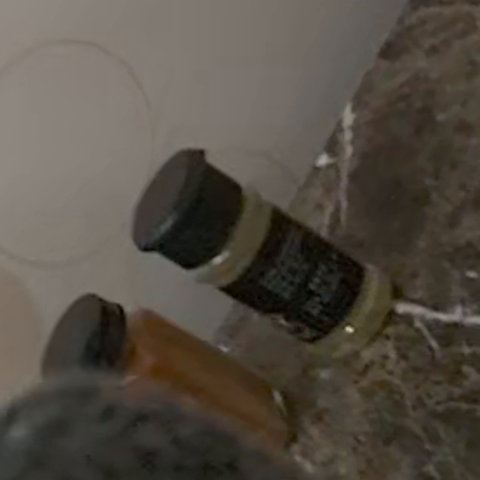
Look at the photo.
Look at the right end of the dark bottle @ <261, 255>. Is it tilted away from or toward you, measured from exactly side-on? Away from me.
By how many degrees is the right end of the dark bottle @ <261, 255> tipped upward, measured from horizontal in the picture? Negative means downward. -32
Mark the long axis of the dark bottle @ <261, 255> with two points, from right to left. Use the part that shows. <380, 328> and <147, 184>
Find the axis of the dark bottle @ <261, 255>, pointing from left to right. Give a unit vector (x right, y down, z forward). x=0.77, y=0.48, z=0.43
